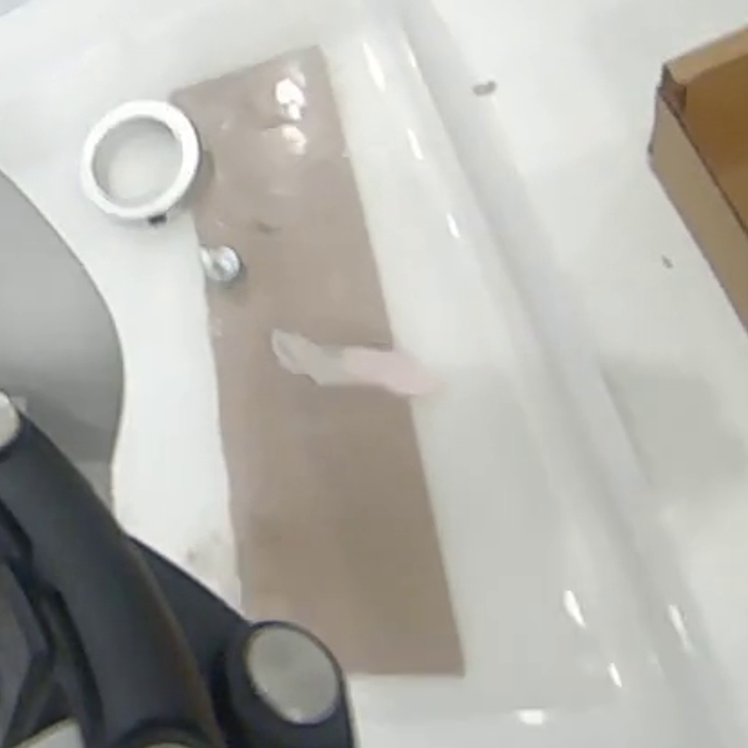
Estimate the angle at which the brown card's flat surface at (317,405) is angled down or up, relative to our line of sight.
7° up

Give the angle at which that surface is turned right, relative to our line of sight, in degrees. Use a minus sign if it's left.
-9

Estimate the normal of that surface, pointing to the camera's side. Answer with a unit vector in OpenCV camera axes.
x=-0.11, y=-0.15, z=-0.98

